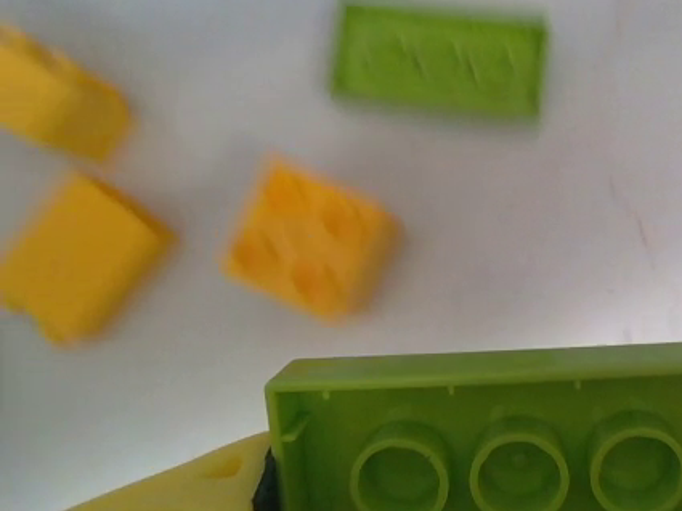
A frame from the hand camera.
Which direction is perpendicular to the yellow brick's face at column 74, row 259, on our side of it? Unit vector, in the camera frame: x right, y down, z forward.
[-0.21, -0.06, -0.98]
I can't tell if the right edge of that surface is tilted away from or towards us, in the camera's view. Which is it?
Towards.
